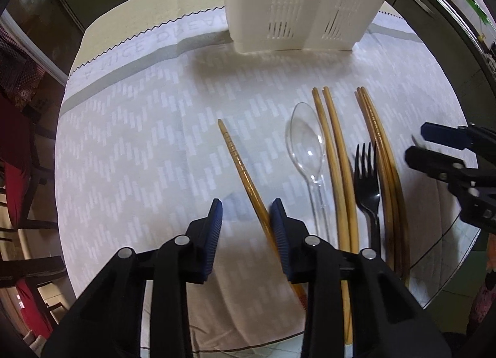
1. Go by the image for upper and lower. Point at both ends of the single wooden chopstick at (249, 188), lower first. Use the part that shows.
(280, 257) and (219, 119)
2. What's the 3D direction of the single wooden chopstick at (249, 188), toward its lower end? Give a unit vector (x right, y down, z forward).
(0.40, 0.91, -0.11)
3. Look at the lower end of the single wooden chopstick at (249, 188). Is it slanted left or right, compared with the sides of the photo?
Right.
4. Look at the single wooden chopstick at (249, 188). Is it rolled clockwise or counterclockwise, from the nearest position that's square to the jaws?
Counterclockwise.
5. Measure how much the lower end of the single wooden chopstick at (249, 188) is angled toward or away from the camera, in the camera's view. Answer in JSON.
{"direction": "toward", "degrees": 4}
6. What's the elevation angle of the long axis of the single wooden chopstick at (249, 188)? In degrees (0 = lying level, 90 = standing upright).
0°.
